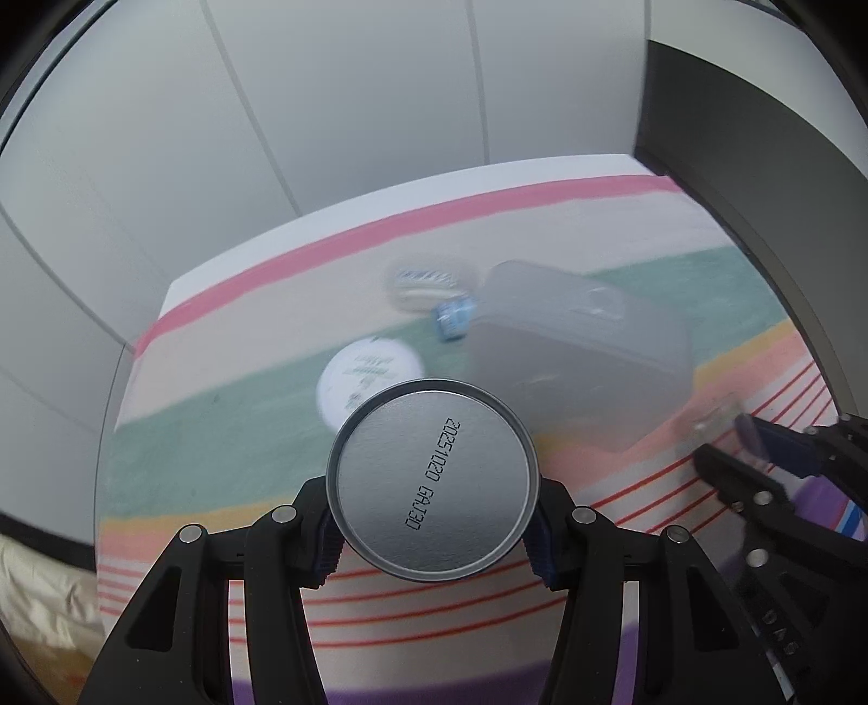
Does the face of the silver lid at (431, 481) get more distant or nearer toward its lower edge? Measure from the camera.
Nearer

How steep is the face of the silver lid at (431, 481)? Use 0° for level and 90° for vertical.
4°

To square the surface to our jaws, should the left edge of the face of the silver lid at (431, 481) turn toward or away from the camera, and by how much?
Turn it toward the camera by 6°

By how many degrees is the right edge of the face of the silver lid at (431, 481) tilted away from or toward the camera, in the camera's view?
Toward by 5°

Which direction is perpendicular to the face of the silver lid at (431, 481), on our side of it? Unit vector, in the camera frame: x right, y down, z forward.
(-0.08, -0.54, -0.83)

